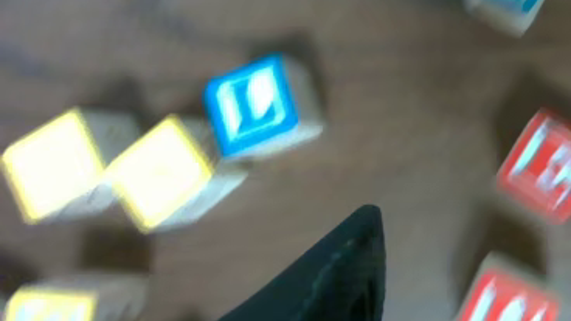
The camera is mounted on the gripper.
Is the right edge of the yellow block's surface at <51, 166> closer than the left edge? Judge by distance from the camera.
Yes.
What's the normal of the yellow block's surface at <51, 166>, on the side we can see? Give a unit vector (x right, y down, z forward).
(-0.37, -0.01, -0.93)
